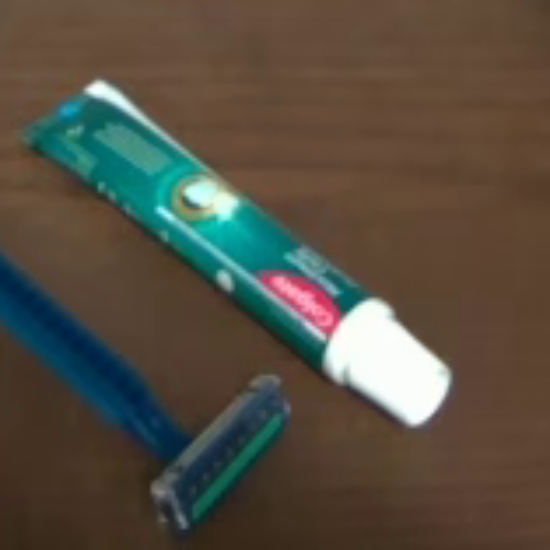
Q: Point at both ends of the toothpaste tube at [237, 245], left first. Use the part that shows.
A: [53, 100] and [439, 404]
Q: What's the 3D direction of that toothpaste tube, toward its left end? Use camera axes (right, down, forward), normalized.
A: x=-0.71, y=-0.53, z=0.46
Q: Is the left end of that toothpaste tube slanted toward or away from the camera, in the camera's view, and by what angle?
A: 31° away from the camera
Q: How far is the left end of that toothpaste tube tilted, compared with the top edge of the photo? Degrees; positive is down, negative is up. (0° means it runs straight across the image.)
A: -38
